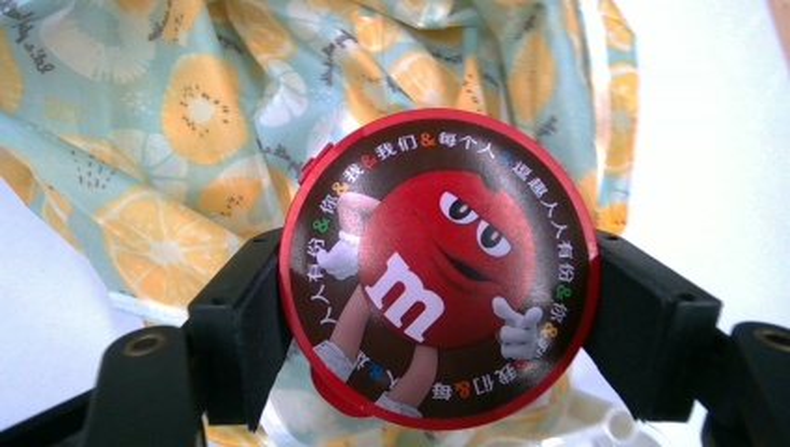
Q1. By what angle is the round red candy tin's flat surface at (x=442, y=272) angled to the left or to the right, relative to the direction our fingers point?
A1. 0°

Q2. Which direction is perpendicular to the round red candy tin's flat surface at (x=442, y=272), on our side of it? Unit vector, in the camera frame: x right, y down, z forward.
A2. [0.01, 0.01, -1.00]

